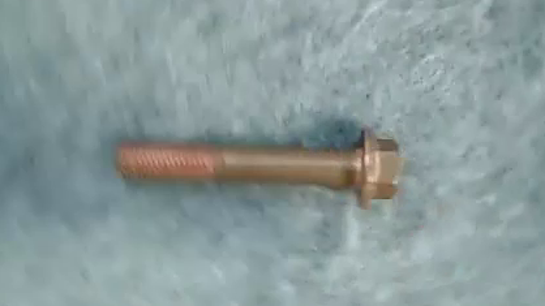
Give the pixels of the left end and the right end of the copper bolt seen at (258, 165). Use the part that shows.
(116, 157) and (401, 172)
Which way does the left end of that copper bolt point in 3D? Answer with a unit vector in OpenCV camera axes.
[-1.00, -0.05, 0.06]
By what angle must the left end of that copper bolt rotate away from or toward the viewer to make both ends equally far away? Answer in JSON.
{"turn": "toward", "degrees": 5}
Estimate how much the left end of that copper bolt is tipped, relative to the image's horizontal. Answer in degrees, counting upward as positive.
3
